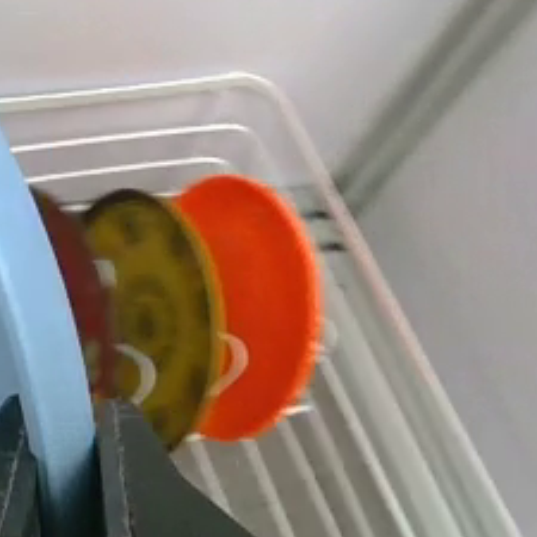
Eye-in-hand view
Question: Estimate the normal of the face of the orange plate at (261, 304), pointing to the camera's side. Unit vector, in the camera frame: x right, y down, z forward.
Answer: (-0.70, -0.09, -0.71)

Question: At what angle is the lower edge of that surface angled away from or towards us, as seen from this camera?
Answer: towards by 5 deg

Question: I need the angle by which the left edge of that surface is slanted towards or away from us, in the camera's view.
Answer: away by 45 deg

